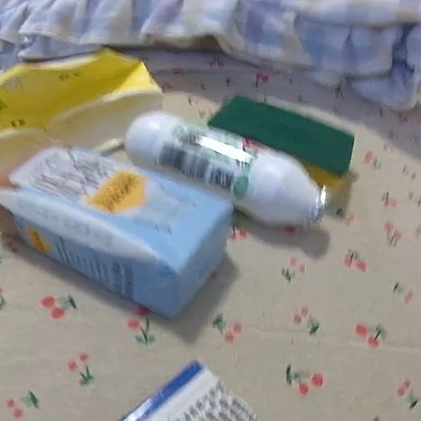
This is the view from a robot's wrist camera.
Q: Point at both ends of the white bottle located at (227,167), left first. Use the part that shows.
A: (128,125) and (320,218)
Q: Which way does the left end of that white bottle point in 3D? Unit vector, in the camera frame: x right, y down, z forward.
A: x=-0.85, y=-0.46, z=0.25
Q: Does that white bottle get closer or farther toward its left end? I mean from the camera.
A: farther
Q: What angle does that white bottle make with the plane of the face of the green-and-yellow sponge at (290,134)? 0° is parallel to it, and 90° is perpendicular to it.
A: 4 degrees
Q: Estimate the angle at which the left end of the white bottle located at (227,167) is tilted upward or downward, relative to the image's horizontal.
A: up by 26 degrees
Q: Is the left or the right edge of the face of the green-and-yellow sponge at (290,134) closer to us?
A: left
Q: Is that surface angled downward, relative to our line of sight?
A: no
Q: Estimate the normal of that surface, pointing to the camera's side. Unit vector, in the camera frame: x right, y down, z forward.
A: x=0.11, y=-0.72, z=-0.69
